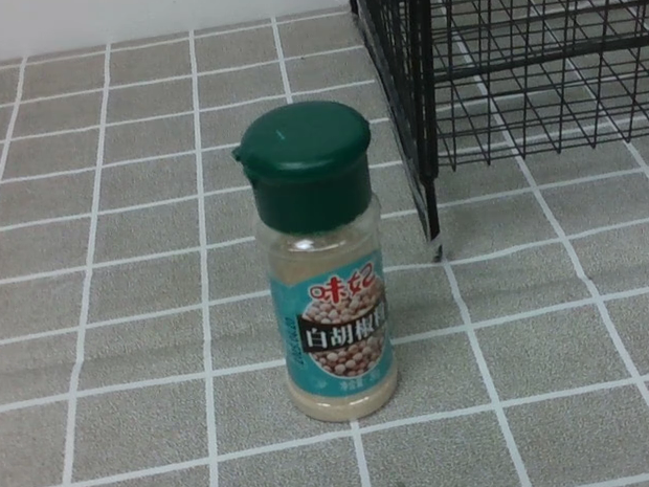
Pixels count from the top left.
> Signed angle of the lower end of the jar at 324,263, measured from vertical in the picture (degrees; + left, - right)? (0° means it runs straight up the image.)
-10
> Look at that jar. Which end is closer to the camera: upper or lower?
Upper.
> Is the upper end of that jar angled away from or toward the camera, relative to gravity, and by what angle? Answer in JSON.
{"direction": "away", "degrees": 2}
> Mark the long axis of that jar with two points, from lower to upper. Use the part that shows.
352,419 and 295,103
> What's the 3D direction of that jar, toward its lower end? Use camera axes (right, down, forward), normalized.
(0.14, 0.81, 0.57)
